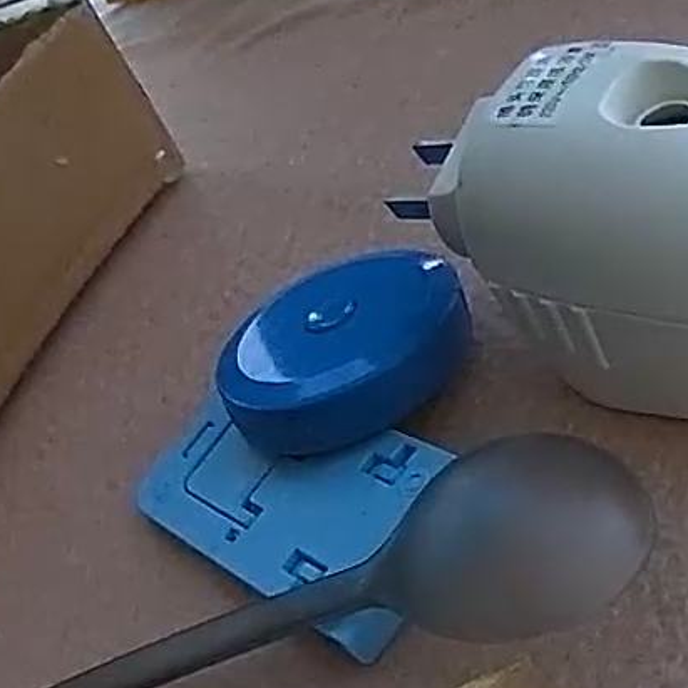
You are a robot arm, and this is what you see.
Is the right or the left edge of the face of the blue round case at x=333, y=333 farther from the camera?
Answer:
Left.
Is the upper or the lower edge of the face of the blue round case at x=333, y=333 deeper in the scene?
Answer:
Upper.
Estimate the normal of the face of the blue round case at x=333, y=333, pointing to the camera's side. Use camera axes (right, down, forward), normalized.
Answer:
(-0.37, -0.75, -0.54)
